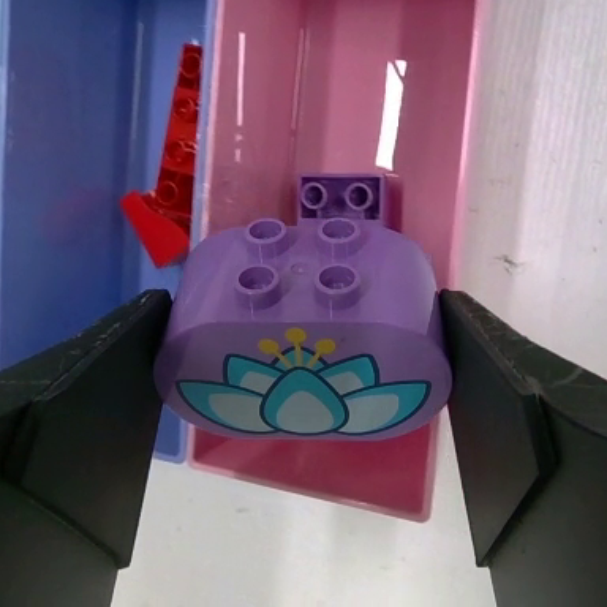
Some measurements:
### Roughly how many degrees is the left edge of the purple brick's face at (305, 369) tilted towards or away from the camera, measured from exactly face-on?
4 degrees away

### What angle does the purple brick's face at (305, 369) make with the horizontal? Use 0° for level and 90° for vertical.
33 degrees

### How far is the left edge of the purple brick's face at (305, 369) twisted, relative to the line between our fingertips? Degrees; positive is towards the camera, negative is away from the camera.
-1

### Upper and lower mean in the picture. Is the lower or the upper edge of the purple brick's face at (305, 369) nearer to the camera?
upper

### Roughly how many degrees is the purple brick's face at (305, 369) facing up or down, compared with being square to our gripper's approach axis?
15 degrees up

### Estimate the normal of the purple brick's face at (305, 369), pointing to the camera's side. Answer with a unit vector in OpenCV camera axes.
x=-0.05, y=0.67, z=-0.74

